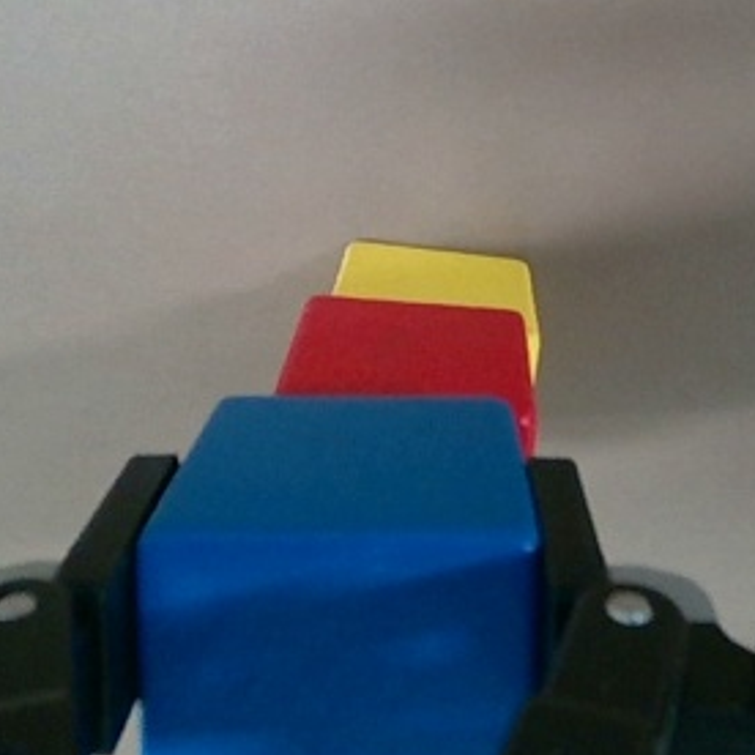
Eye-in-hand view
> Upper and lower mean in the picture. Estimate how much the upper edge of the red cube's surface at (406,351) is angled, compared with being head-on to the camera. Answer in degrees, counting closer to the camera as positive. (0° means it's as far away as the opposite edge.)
-62
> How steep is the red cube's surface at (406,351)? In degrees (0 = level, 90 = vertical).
89°.
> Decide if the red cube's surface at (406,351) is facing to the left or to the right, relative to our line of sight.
Right.
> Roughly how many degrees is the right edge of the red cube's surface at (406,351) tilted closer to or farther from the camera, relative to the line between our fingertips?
7° farther.
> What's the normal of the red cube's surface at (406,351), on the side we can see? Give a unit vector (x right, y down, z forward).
(0.10, -0.87, -0.48)
